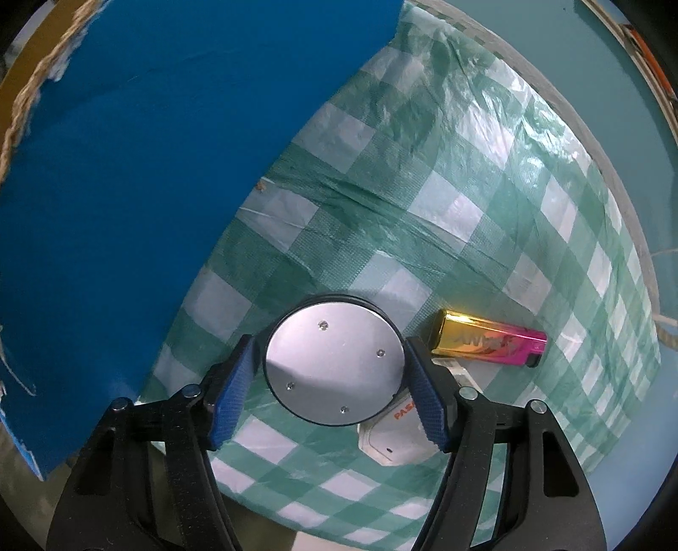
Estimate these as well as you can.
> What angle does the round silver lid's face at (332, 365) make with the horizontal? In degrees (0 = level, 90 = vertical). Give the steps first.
Normal (right, down, forward): x=0.02, y=0.05, z=-1.00
Up: x=-0.01, y=0.10, z=-0.99
Result: 3 deg
